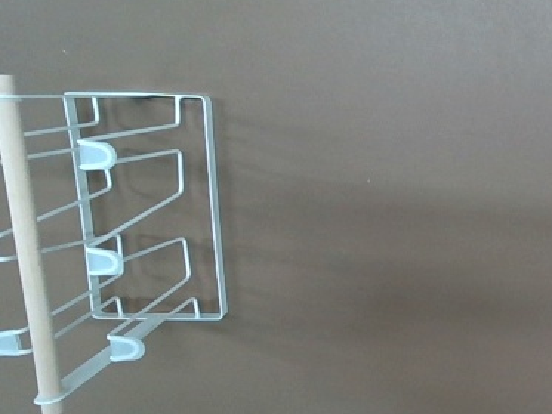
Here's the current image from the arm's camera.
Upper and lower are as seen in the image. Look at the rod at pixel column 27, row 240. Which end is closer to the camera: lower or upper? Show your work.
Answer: Ends: upper column 1, row 76; lower column 51, row 399
Axis, lower to upper (right, down, forward): x=-0.02, y=-0.97, z=-0.24
Result: the upper end
